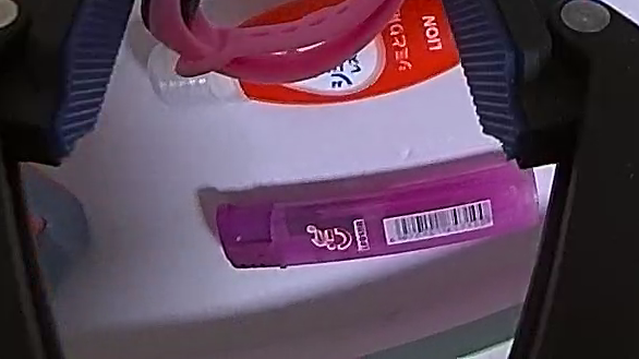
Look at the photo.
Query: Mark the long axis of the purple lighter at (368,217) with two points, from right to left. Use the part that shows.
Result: (534,182) and (199,233)
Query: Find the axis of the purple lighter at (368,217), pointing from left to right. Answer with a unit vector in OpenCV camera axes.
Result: x=0.98, y=-0.13, z=-0.17
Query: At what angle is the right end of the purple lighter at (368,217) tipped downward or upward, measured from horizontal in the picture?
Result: 9° up
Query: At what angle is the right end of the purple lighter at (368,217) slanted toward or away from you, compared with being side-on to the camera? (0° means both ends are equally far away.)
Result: 7° toward
